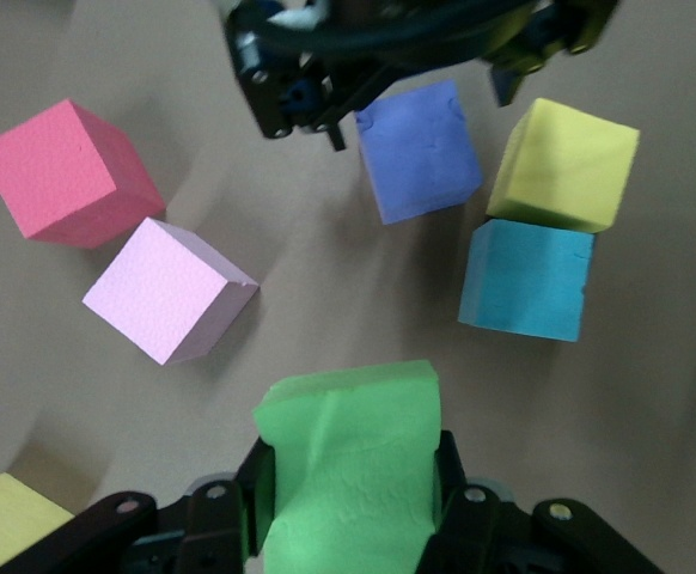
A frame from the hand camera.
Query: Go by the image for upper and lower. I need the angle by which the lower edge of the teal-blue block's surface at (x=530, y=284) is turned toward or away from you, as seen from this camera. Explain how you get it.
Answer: Normal (right, down, forward): [-0.09, -0.04, -1.00]
Result: 3° toward
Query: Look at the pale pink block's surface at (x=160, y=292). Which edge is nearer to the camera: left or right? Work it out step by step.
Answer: Normal (right, down, forward): [-0.09, -0.03, -1.00]
Result: Right
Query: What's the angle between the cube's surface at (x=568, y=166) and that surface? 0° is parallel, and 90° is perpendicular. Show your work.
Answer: Normal (right, down, forward): [-0.10, -0.02, -0.99]
Other normal: [-0.09, -0.03, -1.00]
Result: 1°
